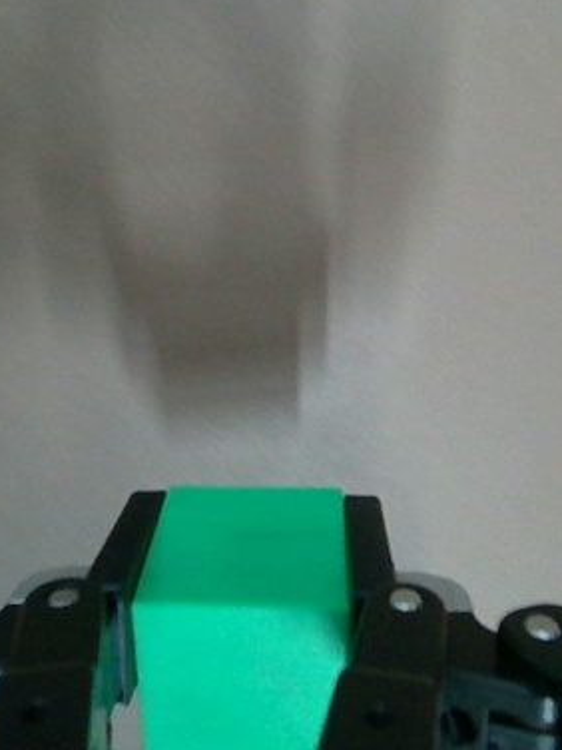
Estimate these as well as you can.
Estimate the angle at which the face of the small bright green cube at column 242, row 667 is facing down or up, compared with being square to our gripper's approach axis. 7° down
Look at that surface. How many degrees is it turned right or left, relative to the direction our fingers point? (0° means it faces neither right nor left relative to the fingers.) 1° right
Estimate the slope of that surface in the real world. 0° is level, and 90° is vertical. 8°
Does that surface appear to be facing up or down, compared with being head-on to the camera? Down
